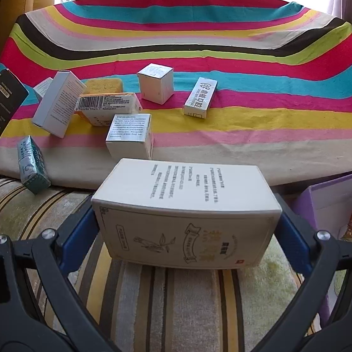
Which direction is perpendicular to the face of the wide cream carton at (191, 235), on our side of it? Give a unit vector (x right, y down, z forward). (-0.10, 0.50, -0.86)
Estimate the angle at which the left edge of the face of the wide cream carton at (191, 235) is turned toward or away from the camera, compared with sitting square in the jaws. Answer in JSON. {"direction": "away", "degrees": 3}
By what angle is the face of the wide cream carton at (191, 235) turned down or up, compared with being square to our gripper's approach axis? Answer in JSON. {"direction": "down", "degrees": 4}
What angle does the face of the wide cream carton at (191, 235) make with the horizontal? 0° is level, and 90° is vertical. 61°
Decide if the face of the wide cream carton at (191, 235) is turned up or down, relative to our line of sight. down
